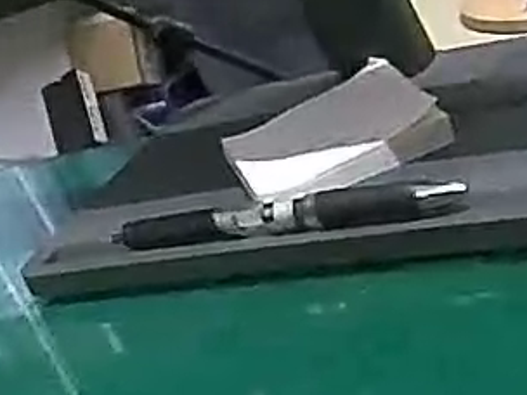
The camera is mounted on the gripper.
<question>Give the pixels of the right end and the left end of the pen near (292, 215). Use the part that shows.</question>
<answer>(468, 196) and (114, 238)</answer>
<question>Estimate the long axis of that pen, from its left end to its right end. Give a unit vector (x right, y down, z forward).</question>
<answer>x=0.81, y=-0.12, z=-0.57</answer>
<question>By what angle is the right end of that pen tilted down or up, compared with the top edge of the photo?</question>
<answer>7 deg up</answer>
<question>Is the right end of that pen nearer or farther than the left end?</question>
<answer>Nearer</answer>
